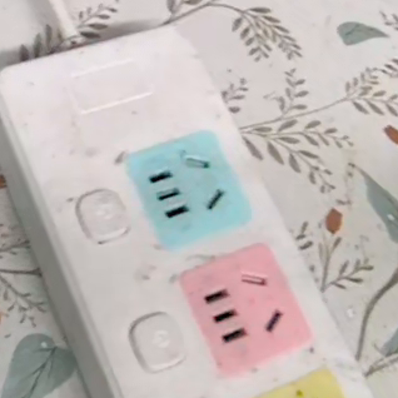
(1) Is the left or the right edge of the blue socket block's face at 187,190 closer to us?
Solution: The left edge
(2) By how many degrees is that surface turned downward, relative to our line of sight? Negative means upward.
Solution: -28
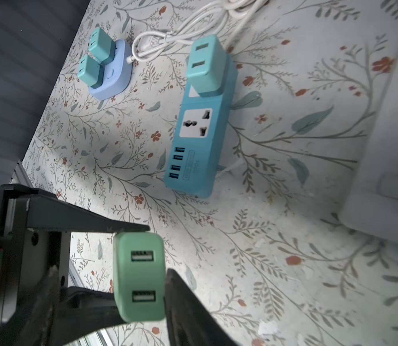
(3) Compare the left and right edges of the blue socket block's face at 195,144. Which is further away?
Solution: The left edge
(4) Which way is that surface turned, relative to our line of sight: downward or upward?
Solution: Up
